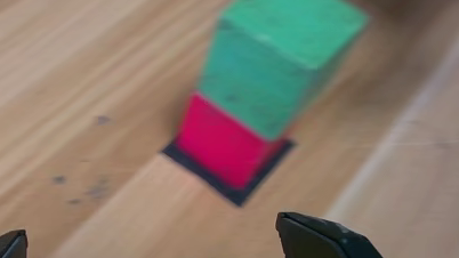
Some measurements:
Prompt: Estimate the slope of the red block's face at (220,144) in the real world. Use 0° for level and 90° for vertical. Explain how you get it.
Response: Normal (right, down, forward): x=-0.54, y=0.54, z=-0.64
Up: x=0.26, y=-0.62, z=-0.74
Result: 90 degrees

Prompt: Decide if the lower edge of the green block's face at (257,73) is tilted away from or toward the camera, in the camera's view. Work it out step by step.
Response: Normal (right, down, forward): x=-0.54, y=0.53, z=-0.65
Result: Away from the camera

